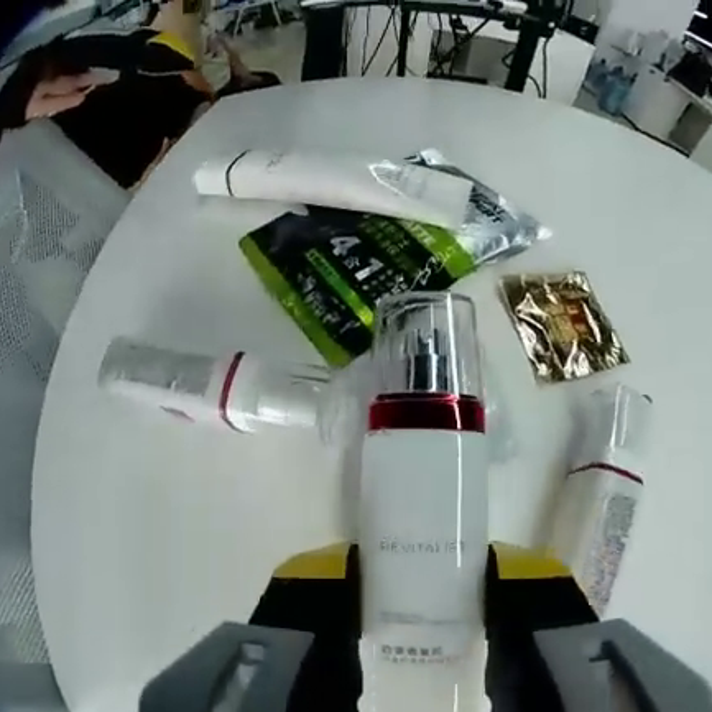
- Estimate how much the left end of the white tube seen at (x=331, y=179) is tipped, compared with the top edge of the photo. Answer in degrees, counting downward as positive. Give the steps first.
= Ends: left (x=194, y=175); right (x=467, y=205)
Result: -6
